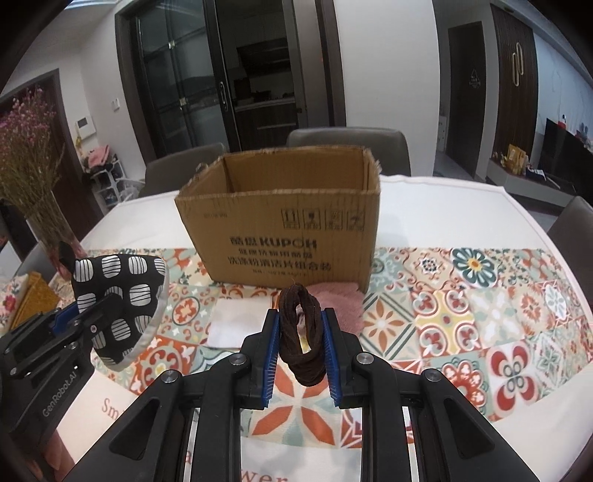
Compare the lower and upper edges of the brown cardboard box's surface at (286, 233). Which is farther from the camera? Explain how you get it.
Normal (right, down, forward): (-0.20, 0.65, -0.73)
Result: Lower.
